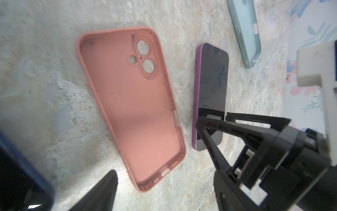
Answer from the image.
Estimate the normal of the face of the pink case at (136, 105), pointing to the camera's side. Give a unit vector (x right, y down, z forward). (0.58, 0.05, -0.81)
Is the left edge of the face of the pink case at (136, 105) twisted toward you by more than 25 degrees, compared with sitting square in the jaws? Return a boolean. True
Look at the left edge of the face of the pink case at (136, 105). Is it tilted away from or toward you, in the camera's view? Toward me
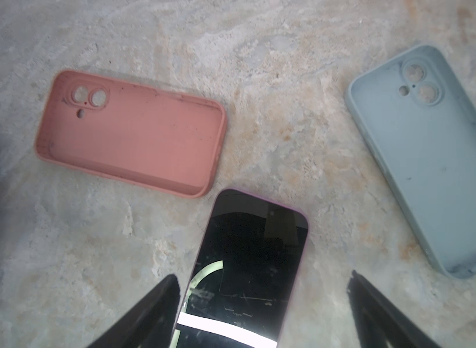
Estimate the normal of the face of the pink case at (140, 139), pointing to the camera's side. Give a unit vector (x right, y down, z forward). (-0.20, -0.11, -0.97)
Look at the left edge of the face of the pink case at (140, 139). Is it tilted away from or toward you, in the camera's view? Away from me
